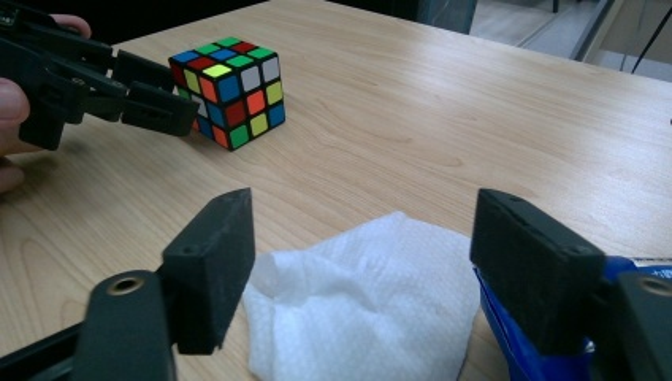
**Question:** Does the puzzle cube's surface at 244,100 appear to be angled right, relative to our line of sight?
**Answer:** Yep.

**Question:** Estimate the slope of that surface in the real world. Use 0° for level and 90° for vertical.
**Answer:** 89°.

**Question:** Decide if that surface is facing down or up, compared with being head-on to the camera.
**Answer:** Down.

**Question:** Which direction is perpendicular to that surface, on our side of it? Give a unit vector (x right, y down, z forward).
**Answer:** (0.76, 0.43, -0.49)

